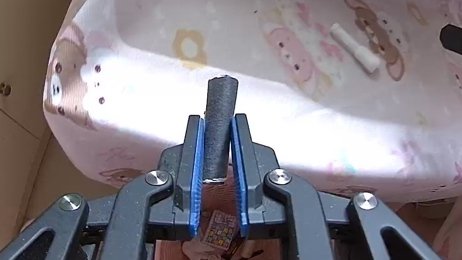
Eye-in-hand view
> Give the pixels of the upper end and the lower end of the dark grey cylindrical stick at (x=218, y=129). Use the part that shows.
(x=222, y=75) and (x=213, y=184)
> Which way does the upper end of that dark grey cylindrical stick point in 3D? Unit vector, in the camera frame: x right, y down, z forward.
[0.07, -0.98, 0.21]
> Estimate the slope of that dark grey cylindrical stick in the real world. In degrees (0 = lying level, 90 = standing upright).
7 degrees
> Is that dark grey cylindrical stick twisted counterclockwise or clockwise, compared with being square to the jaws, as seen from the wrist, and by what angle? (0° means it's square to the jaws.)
Clockwise by 7 degrees
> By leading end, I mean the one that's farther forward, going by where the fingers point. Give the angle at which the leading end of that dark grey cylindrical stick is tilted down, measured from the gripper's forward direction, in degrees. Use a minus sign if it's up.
-47
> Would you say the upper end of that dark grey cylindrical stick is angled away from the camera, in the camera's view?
Yes
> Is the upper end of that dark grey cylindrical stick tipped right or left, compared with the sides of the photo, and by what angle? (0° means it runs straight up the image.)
Right by 5 degrees
